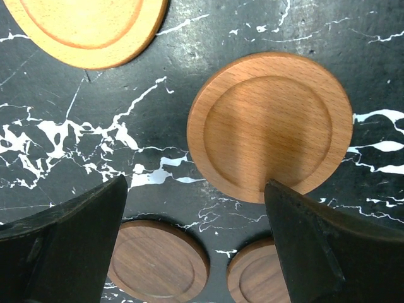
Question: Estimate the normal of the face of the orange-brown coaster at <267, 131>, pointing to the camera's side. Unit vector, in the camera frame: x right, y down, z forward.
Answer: (-0.13, 0.44, -0.89)

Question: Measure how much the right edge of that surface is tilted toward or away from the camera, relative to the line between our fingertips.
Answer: toward by 8°

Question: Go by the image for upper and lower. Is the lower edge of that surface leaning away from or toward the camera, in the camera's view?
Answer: away

